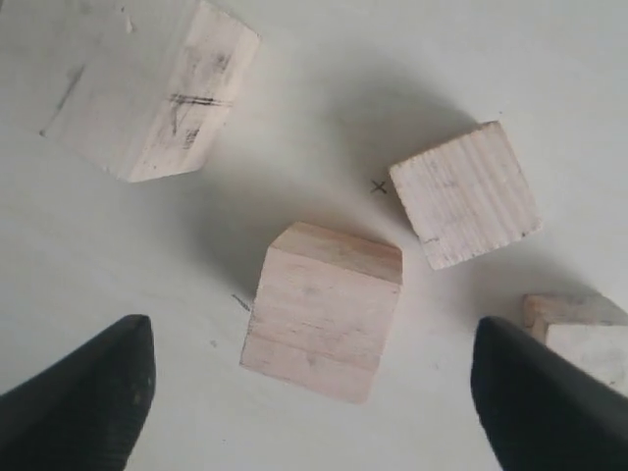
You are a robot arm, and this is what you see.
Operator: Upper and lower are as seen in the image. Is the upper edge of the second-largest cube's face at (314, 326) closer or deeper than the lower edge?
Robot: Closer
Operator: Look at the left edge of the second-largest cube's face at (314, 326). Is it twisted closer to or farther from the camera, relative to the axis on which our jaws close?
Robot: Farther
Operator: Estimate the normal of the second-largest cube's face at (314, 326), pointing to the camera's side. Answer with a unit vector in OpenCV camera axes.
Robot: x=-0.19, y=0.20, z=-0.96
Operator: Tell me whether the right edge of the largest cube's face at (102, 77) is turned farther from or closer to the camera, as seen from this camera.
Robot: Closer
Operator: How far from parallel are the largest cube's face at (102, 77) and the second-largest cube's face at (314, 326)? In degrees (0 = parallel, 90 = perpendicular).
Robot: 3°
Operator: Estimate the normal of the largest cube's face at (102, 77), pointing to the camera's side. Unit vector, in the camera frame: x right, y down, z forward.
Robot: x=-0.14, y=0.23, z=-0.96
